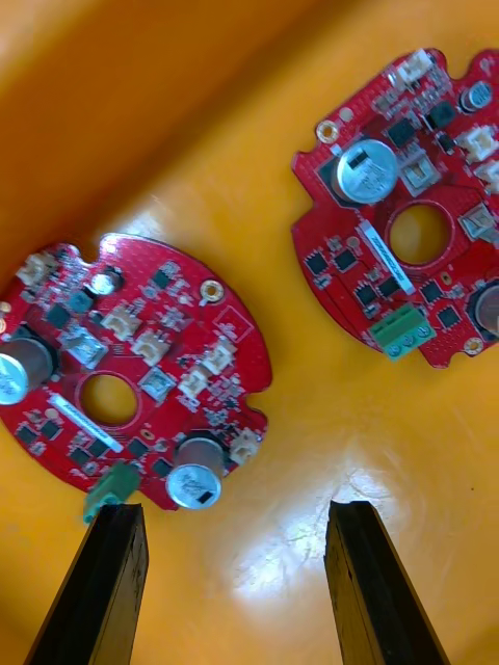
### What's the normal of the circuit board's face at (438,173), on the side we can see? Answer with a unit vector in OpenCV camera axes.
(-0.08, 0.30, -0.95)

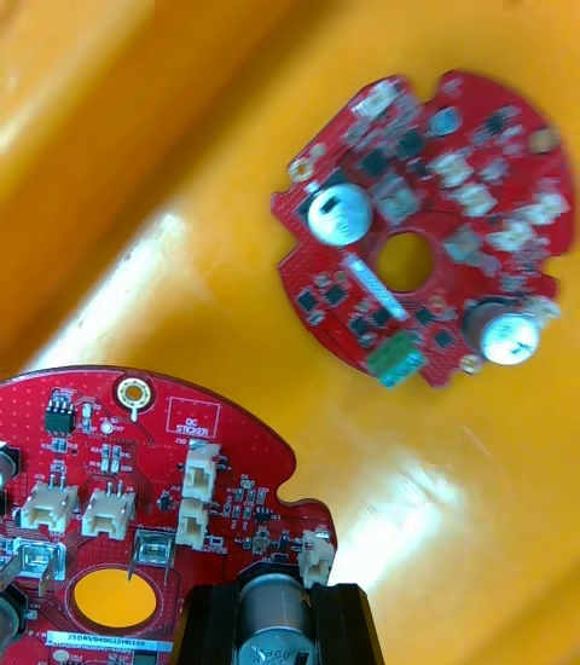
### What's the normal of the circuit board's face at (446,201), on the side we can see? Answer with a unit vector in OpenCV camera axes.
(-0.03, 0.32, -0.95)

